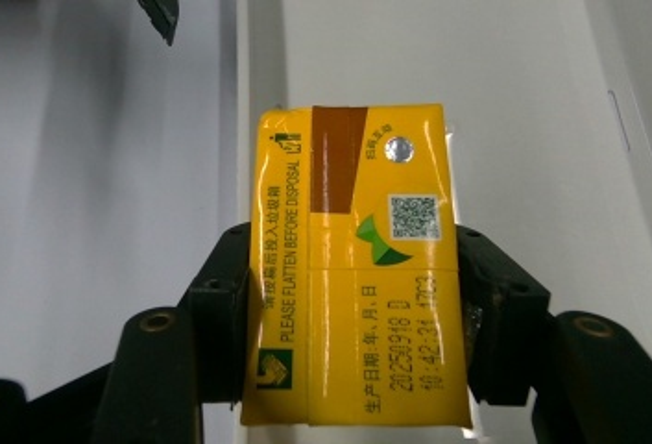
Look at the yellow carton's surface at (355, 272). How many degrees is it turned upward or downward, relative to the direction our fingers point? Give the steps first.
Normal (right, down, forward): x=0.00, y=-0.28, z=-0.96
Fingers: x=-0.04, y=-0.31, z=0.95
Result: upward by 34 deg
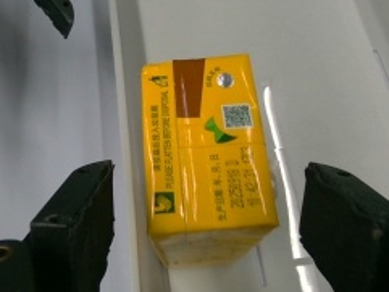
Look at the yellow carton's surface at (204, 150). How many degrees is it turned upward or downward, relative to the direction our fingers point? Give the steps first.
Normal (right, down, forward): x=0.03, y=-0.41, z=-0.91
Fingers: x=-0.06, y=-0.27, z=0.96
Result: upward by 40 deg
